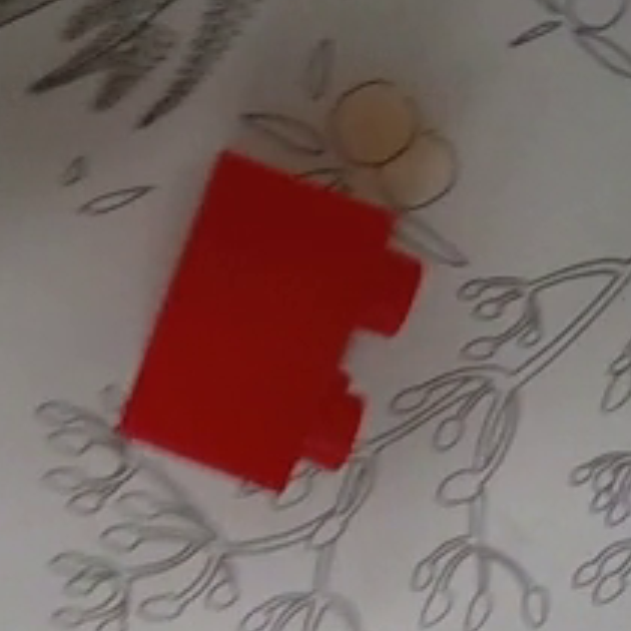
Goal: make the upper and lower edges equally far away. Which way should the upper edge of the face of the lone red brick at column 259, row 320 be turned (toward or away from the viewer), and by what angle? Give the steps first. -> Normal (right, down, forward): (0.05, 0.09, -0.99)
Result: Turn it away from the viewer by 5 degrees.
